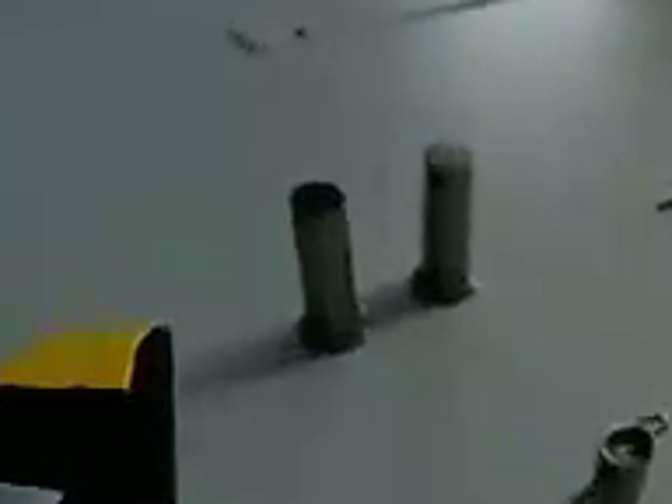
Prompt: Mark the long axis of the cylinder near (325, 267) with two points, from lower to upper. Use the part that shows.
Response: (337, 352) and (316, 183)

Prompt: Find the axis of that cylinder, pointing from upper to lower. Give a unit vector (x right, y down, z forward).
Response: x=0.07, y=0.79, z=0.61

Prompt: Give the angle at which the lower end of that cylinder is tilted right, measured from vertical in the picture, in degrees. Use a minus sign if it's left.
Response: 7

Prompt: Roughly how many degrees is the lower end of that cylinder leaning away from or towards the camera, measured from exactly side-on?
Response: Away by 39°

